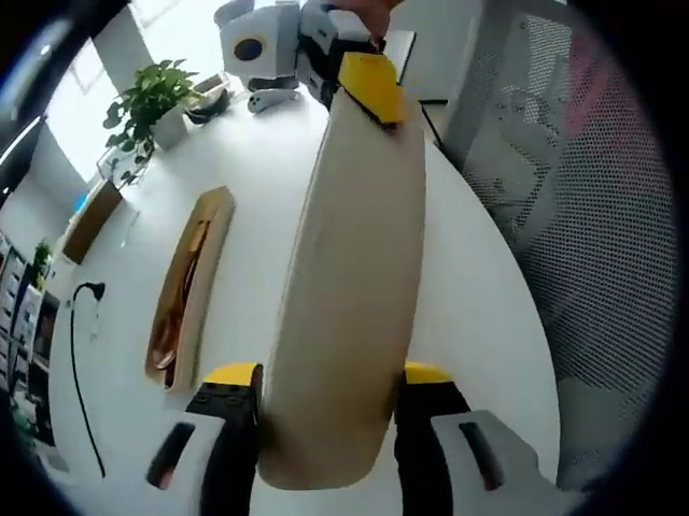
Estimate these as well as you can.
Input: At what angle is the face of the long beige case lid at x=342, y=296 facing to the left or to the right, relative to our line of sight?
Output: To the right by 14 degrees
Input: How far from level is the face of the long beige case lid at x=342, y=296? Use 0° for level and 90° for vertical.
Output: 35 degrees
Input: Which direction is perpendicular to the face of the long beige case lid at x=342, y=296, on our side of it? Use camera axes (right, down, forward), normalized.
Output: [0.24, -0.10, -0.96]
